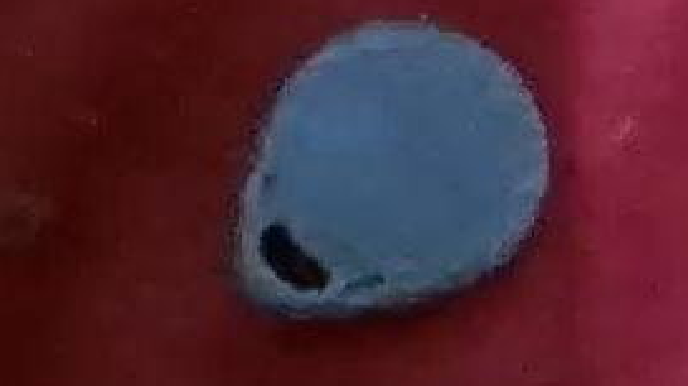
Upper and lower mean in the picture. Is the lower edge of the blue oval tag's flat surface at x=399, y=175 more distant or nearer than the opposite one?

Nearer.

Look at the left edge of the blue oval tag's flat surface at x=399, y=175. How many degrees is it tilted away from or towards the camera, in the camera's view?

4 deg towards.

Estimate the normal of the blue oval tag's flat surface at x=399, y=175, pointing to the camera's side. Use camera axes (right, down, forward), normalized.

[0.04, -0.32, -0.95]

